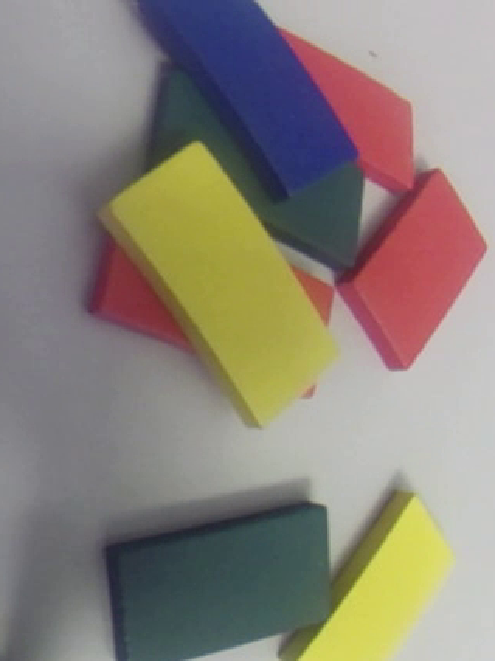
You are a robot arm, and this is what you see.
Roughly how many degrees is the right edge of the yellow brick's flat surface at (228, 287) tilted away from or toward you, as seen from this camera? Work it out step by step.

Normal (right, down, forward): x=0.50, y=-0.08, z=-0.86
Result: away from me by 29°

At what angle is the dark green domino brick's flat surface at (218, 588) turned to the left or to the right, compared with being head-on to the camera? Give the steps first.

Normal (right, down, forward): x=0.50, y=-0.09, z=-0.86
Result: to the right by 28°

